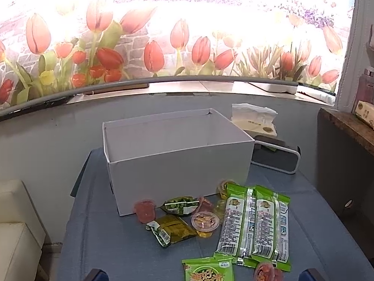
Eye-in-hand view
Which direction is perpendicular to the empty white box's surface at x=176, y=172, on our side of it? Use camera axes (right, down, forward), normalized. (0.35, 0.42, -0.84)
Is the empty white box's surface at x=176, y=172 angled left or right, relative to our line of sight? Right.
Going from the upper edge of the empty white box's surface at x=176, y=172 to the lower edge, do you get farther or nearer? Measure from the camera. Farther.
